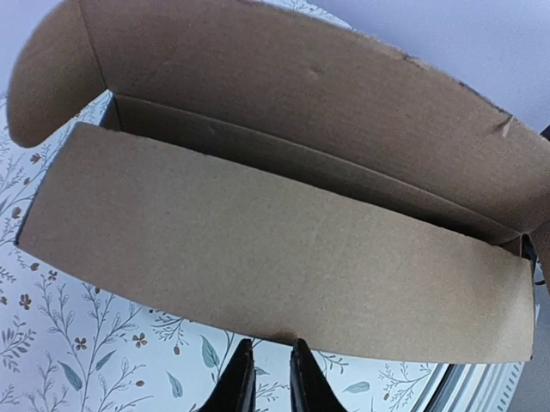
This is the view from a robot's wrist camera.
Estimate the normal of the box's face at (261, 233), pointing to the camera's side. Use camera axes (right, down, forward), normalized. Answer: (0.20, -0.30, -0.93)
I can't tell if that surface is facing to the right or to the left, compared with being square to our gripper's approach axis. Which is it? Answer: To the right
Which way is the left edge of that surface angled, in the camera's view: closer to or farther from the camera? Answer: Closer to the camera
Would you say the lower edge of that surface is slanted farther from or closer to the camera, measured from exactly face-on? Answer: Closer to the camera
